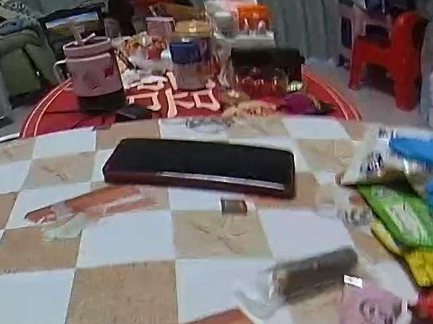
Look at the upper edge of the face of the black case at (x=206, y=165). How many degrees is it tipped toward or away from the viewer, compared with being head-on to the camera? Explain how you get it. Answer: Normal (right, down, forward): [-0.02, -0.88, -0.47]
Result: Away by 61°
